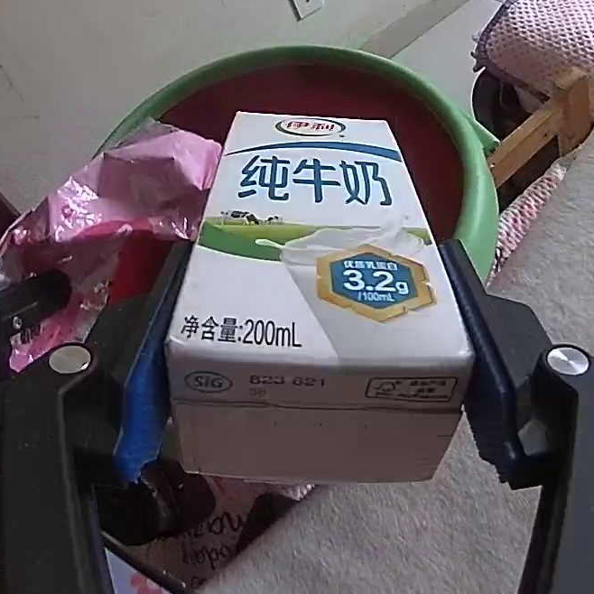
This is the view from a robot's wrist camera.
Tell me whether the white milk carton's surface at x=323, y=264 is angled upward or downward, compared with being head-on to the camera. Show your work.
Normal (right, down, forward): [0.02, -0.72, -0.70]
Result: up
